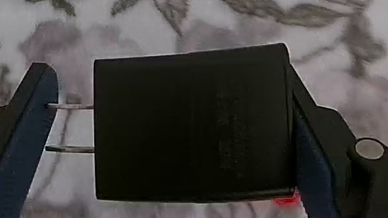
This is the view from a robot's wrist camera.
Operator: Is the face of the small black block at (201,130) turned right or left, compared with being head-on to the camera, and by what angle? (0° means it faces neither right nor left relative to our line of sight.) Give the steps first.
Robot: Normal (right, down, forward): [0.01, -0.05, -1.00]
Result: 2 degrees right
